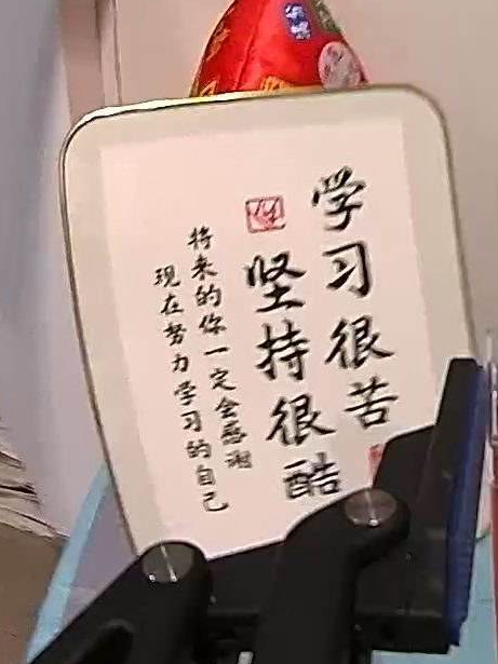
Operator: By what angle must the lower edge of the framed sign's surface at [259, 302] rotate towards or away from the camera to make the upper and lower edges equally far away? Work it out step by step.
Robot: Normal (right, down, forward): [0.01, 0.12, -0.99]
Result: Turn it 4 deg towards the camera.
